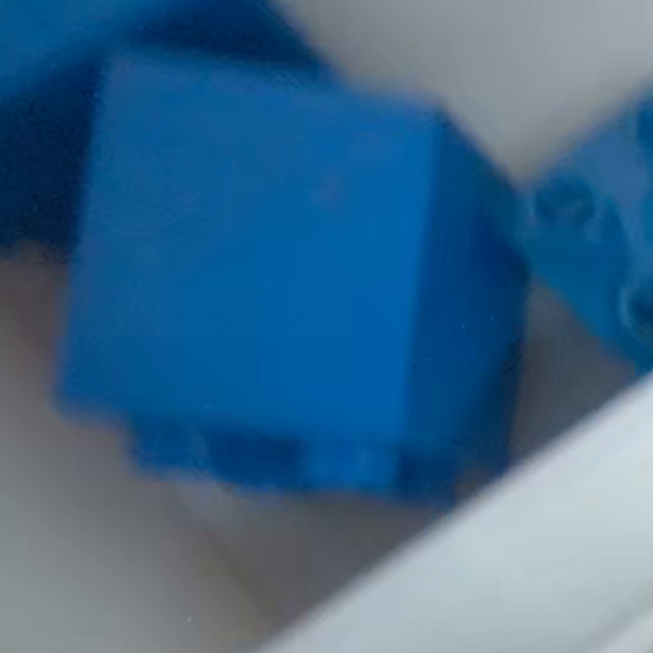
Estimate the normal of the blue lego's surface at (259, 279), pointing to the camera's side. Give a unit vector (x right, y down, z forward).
(-0.41, -0.25, -0.88)
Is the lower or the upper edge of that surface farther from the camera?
the upper edge
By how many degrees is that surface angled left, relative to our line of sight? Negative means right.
27
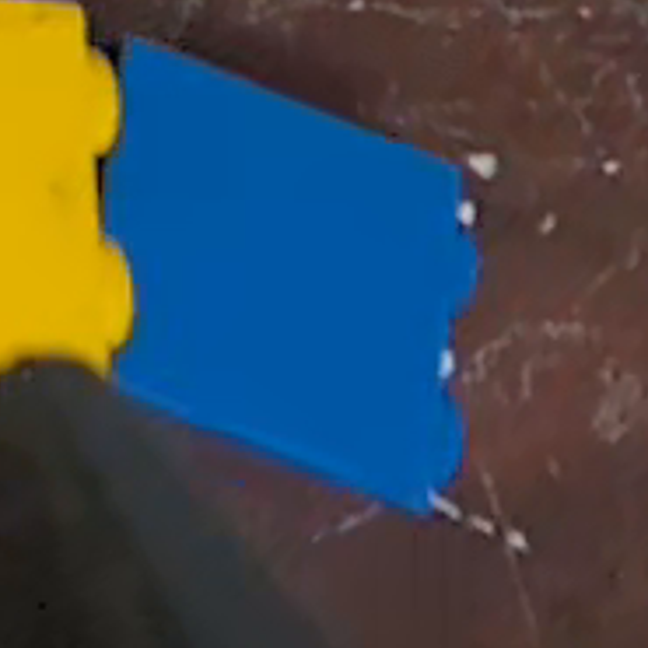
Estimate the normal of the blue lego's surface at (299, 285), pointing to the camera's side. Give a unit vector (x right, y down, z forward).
(0.54, -0.02, -0.84)
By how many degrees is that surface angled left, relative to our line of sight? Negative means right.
-32
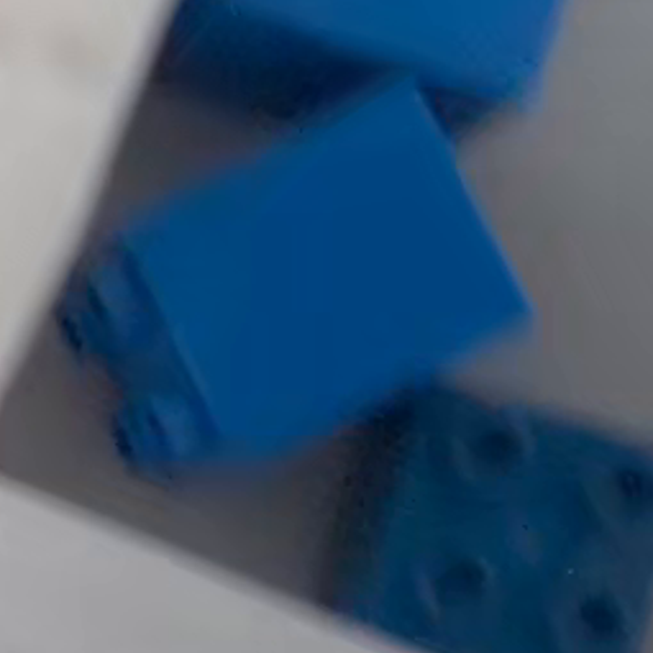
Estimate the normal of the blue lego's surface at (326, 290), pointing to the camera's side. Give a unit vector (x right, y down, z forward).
(0.35, -0.16, -0.92)
